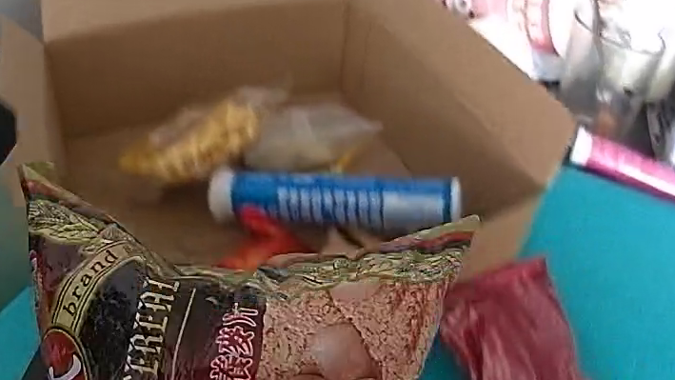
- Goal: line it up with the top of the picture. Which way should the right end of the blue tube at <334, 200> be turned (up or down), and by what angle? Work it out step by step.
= Ends: right <459, 211>; left <209, 188>
Result: turn it up by 5°
